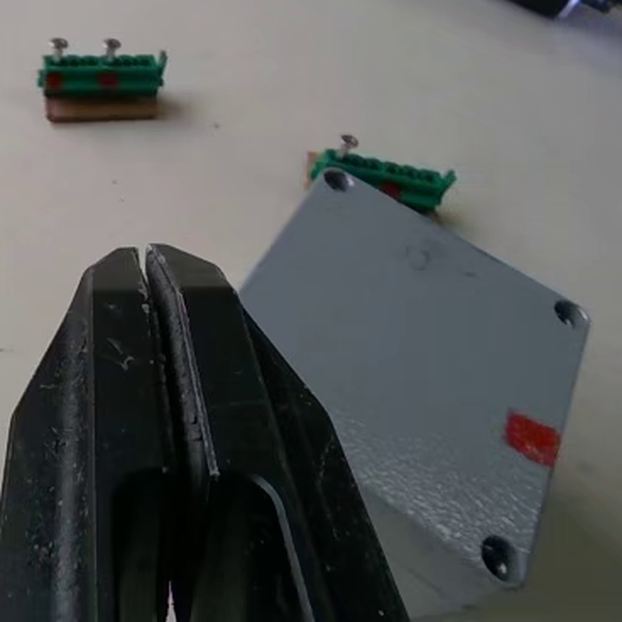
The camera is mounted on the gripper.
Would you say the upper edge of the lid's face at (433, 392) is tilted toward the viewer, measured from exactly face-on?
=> no
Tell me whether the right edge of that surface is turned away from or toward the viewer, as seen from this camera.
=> away from the viewer
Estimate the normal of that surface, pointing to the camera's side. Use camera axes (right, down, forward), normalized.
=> (0.37, -0.50, -0.78)
